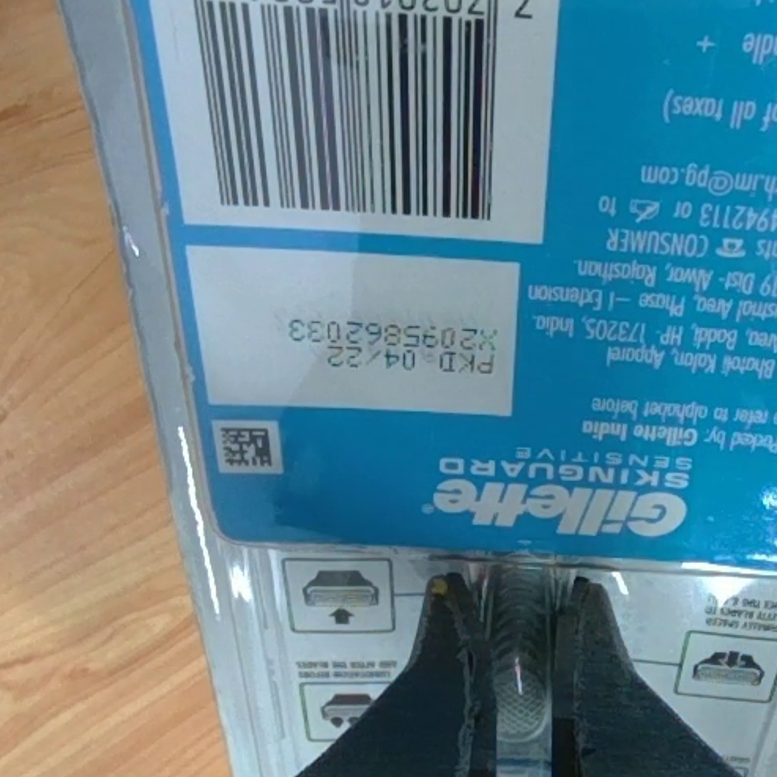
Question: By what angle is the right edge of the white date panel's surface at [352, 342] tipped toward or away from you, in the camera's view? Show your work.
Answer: Normal (right, down, forward): (-0.12, 0.54, -0.83)
Result: toward by 10°

